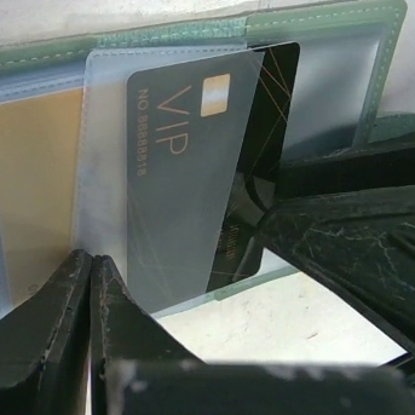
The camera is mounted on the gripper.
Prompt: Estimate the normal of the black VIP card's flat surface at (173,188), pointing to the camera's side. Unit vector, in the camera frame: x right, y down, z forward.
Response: x=0.52, y=0.50, z=-0.69

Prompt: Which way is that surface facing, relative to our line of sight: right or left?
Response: right

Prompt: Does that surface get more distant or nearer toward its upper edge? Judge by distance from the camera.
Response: nearer

